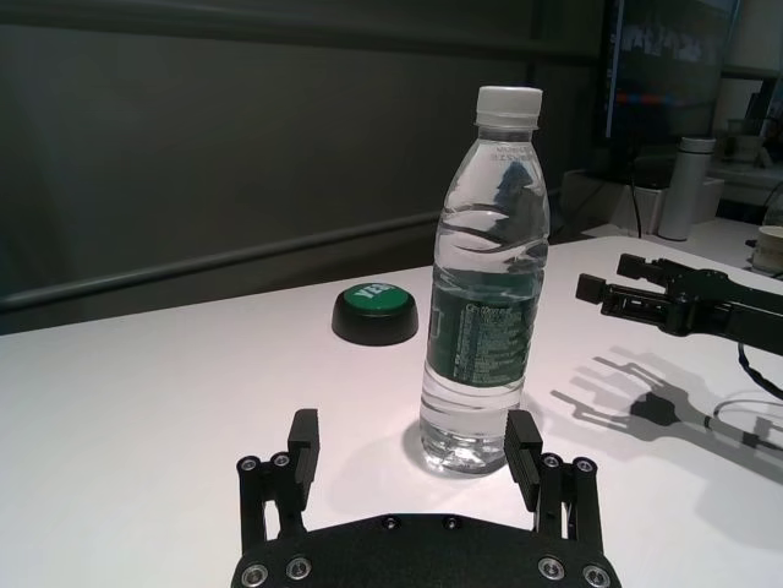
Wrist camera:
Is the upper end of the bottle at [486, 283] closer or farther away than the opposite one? Closer
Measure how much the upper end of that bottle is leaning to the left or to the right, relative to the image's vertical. 7° to the right
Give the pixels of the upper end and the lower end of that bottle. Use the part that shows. [510, 87] and [462, 473]
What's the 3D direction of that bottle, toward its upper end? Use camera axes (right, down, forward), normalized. (0.06, -0.95, -0.31)
